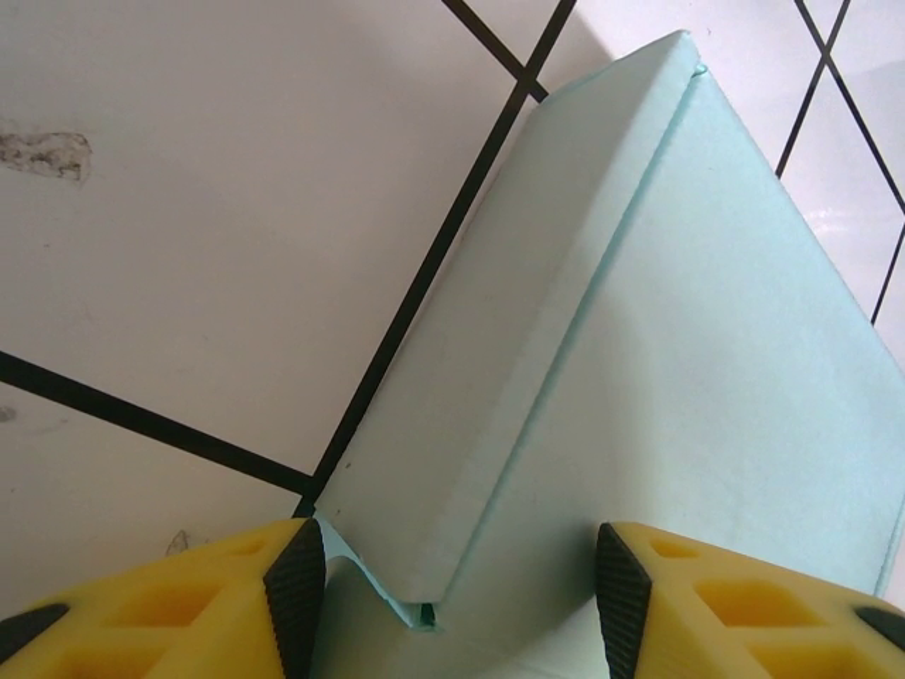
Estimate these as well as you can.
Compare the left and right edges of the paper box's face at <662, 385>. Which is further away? The right edge.
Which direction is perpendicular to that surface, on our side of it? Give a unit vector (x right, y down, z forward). (0.55, 0.06, -0.83)
